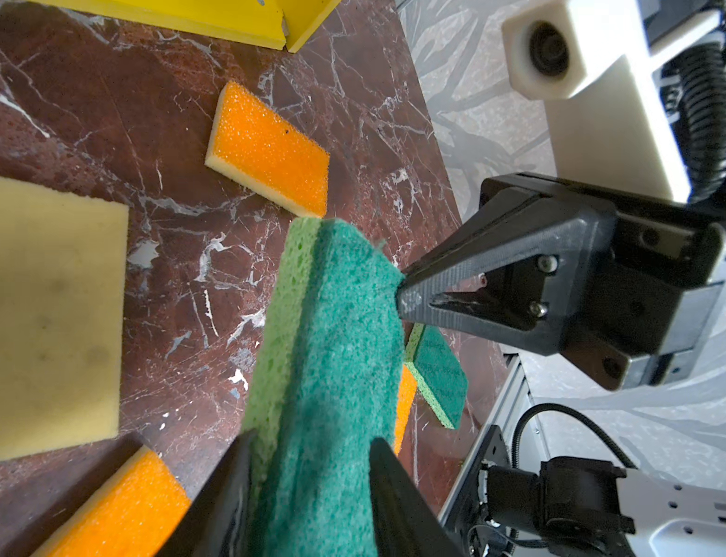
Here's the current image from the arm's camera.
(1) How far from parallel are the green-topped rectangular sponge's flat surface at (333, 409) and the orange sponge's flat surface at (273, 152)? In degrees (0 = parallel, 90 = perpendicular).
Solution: 4 degrees.
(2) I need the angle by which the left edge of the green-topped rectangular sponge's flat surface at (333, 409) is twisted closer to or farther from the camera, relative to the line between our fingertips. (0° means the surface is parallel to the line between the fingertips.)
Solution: 43 degrees closer.
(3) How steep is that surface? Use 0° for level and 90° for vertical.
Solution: 6 degrees.
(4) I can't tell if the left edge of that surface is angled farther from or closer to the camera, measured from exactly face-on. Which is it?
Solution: Closer.
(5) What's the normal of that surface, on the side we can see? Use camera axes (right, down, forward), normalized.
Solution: [0.80, -0.11, -0.58]
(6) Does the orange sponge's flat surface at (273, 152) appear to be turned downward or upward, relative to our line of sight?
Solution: Up.
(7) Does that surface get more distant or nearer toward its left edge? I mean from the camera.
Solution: Nearer.
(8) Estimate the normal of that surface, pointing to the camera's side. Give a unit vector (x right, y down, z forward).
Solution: [0.77, -0.16, -0.62]
